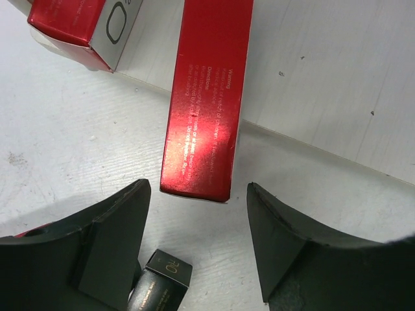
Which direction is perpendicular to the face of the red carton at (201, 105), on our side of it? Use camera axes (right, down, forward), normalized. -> (-0.03, -0.02, -1.00)
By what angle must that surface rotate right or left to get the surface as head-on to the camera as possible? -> turn it 3° right
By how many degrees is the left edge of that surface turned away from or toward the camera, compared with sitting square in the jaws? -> 1° away
